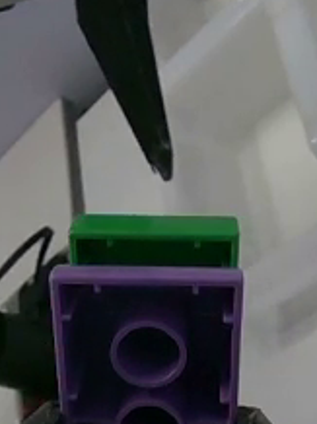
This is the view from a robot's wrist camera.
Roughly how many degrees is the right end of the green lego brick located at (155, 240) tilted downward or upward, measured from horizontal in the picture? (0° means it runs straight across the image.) 0 degrees
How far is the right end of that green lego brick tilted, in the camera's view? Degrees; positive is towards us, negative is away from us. -1
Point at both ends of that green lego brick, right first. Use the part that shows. (238, 241) and (70, 241)
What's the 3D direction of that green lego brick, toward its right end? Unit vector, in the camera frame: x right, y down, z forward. (1.00, 0.00, 0.03)
